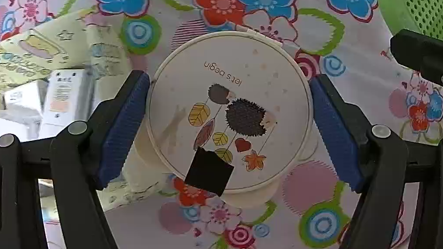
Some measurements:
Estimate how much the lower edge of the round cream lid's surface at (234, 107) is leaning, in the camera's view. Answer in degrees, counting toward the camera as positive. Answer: -3
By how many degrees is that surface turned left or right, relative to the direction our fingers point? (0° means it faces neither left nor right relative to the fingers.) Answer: 1 deg left
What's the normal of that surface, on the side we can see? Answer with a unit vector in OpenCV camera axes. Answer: x=-0.02, y=0.11, z=-0.99
